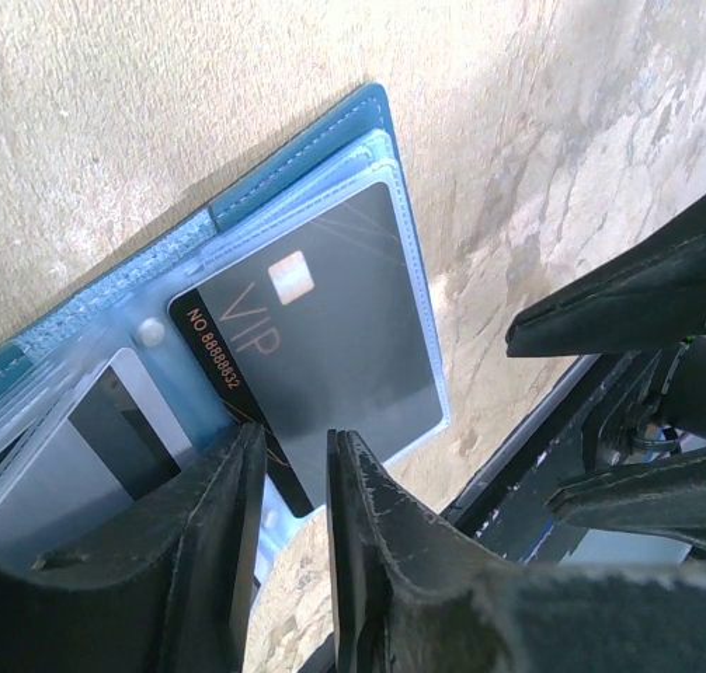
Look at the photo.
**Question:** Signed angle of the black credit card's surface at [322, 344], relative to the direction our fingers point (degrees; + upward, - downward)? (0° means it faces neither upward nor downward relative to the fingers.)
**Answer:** 16

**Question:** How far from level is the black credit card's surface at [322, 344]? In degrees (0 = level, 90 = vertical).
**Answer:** 16 degrees.

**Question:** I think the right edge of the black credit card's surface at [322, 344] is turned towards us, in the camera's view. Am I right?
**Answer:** No.

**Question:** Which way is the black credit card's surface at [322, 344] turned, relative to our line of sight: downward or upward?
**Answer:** Down.

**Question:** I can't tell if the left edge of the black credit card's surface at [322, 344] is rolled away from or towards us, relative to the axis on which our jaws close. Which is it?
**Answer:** Towards.

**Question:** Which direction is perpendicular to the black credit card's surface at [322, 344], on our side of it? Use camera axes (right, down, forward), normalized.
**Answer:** [0.52, 0.47, -0.71]

